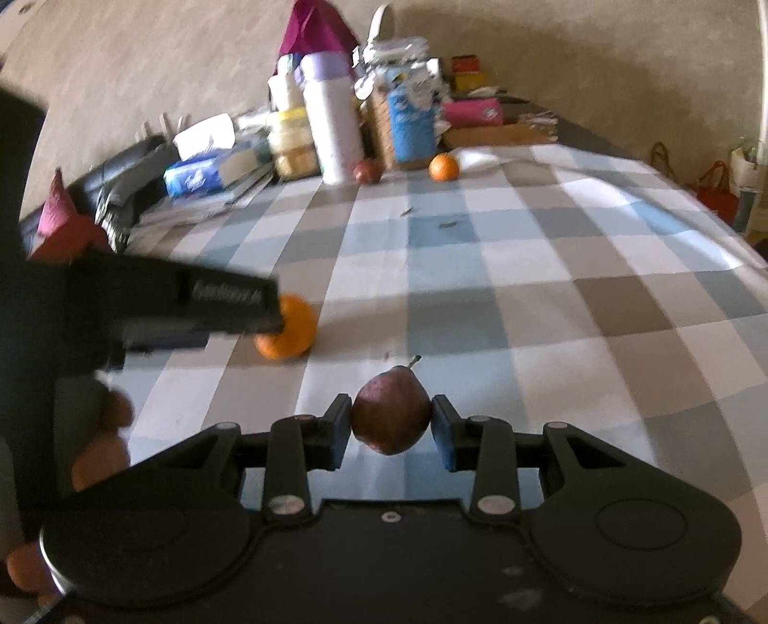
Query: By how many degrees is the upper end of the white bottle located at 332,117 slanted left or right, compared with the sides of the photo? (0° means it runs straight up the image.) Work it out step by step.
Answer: Ends: upper 323,51; lower 342,184
Result: left by 9 degrees
